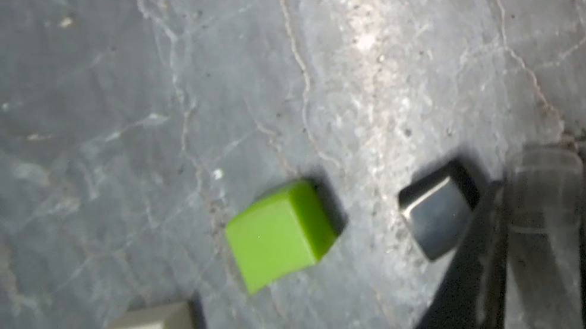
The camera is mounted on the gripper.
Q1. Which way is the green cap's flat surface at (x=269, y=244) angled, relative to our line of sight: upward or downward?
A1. Down

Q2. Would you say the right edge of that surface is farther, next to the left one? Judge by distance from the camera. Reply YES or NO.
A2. NO

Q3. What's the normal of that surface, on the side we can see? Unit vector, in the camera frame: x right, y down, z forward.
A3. [-0.55, 0.35, -0.76]

